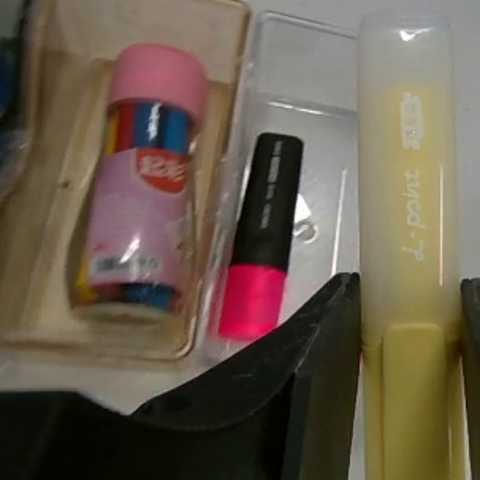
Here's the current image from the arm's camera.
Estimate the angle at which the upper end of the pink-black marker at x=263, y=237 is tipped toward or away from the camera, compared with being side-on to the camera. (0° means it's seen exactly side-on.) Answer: 21 deg away
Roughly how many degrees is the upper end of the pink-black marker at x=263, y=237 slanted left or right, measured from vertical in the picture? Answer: 10 deg right
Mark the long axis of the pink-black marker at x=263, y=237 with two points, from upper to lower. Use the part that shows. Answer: x=281, y=134 and x=245, y=343
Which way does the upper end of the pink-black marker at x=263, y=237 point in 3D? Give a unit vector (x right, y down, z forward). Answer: [0.16, -0.93, 0.34]
